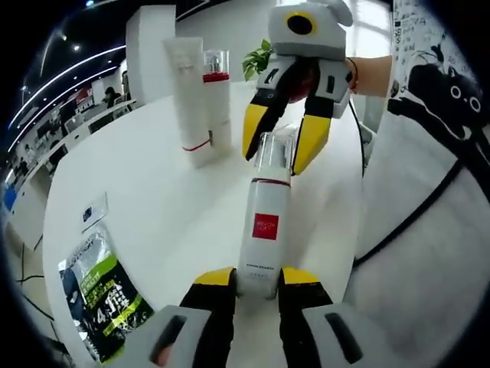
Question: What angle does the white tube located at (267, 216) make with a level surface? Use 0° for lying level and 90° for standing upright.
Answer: 29°.

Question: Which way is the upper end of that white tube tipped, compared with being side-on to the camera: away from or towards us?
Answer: Away.

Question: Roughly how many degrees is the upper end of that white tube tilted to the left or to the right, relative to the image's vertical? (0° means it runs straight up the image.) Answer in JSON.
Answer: {"direction": "right", "degrees": 8}

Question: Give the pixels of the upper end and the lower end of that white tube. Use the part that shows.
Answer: (277, 134) and (255, 297)

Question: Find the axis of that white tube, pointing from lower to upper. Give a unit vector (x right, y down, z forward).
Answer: (0.16, -0.92, 0.35)

